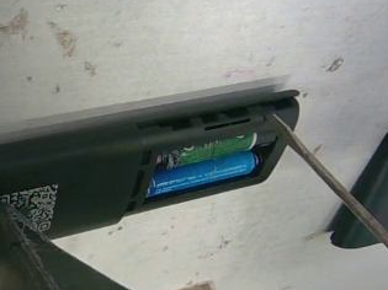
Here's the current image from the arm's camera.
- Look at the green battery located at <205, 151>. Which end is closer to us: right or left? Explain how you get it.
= Ends: left <156, 162>; right <258, 139>
Axis, right to left (right, down, forward): (-0.74, 0.18, -0.64)
Result: The left end.
